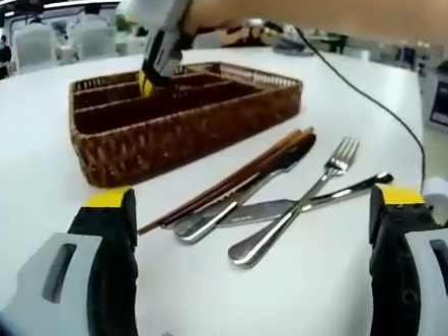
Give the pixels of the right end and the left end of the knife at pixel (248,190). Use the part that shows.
(315,136) and (177,237)
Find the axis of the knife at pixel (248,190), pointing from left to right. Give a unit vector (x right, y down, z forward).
[0.72, -0.41, 0.56]
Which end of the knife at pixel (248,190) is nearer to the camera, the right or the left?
the left end
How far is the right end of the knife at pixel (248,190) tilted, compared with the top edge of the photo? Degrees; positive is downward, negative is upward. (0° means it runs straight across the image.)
-36
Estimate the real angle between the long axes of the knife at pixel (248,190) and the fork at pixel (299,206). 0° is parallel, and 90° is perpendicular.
3 degrees
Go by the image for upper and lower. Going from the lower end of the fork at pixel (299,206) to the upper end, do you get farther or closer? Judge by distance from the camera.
farther
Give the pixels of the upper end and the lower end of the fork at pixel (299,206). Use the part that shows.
(356,139) and (234,263)
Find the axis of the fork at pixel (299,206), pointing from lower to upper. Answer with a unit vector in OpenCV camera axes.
[0.75, -0.39, 0.54]
